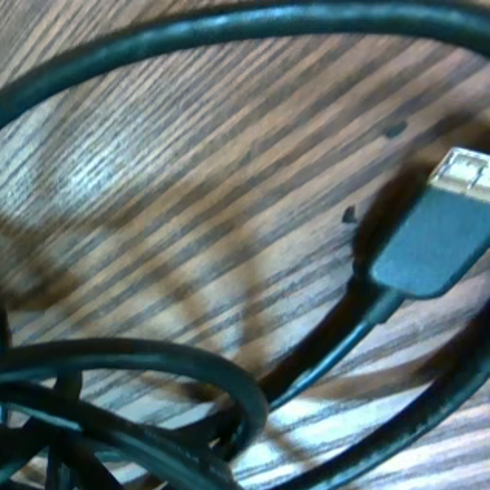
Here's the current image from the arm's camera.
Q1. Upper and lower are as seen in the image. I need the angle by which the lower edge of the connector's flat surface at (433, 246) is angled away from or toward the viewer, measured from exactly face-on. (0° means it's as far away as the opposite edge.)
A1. Away from the viewer by 19 degrees.

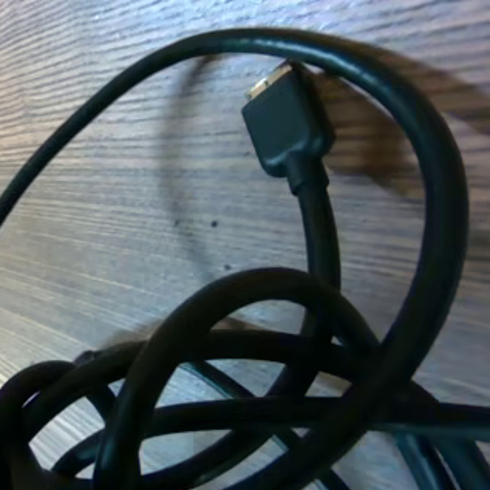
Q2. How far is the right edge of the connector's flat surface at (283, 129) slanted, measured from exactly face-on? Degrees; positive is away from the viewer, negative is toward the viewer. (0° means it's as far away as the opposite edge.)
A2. -33

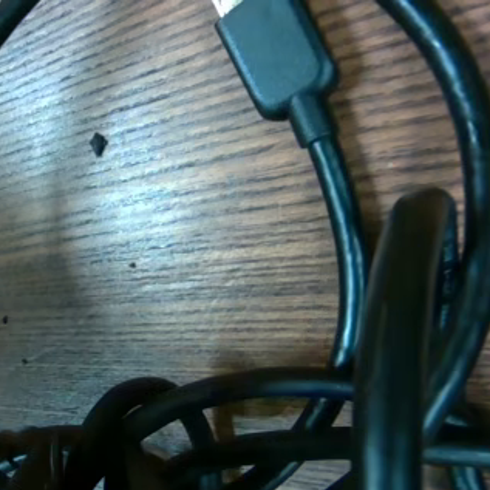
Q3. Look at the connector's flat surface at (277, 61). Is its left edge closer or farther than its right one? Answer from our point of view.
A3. Farther.

